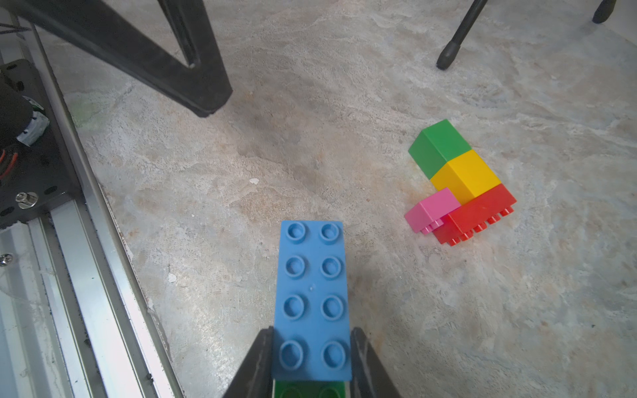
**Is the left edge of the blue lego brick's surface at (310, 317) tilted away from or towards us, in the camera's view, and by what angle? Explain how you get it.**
Normal (right, down, forward): (0.00, -0.51, -0.86)
Result: 2° away

